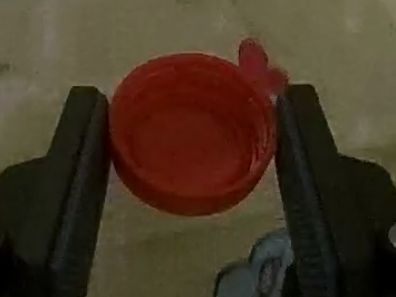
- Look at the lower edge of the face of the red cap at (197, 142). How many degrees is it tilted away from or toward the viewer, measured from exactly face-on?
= toward by 10°
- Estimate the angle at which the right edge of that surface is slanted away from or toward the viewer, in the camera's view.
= away by 6°
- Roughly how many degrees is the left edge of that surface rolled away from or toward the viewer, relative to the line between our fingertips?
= toward by 5°
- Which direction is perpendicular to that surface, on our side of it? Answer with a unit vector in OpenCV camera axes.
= (0.11, -0.16, -0.98)
